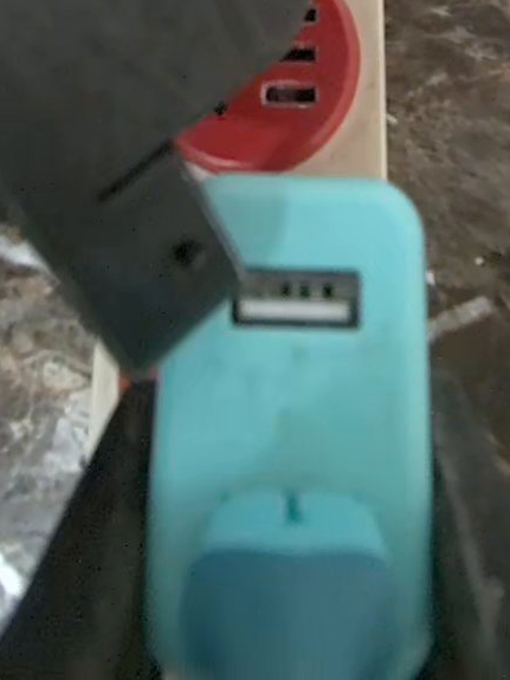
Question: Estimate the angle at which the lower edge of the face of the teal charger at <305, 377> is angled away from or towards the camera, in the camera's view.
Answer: 8 deg away from the camera.

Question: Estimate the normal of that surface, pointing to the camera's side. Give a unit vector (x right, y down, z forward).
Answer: (-0.03, 0.10, -0.99)

